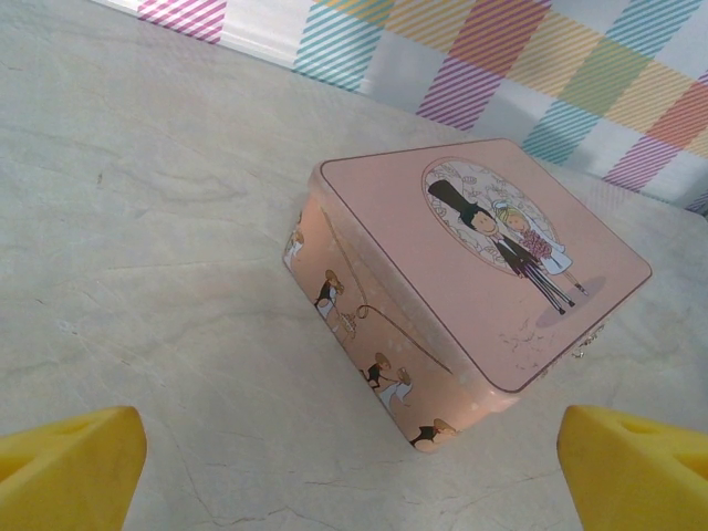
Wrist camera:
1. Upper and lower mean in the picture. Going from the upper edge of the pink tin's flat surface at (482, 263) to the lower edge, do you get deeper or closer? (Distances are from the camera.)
closer
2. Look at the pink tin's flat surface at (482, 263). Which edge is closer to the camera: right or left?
the left edge
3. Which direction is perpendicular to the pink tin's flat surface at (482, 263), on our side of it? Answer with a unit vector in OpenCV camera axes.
x=0.37, y=-0.62, z=-0.69
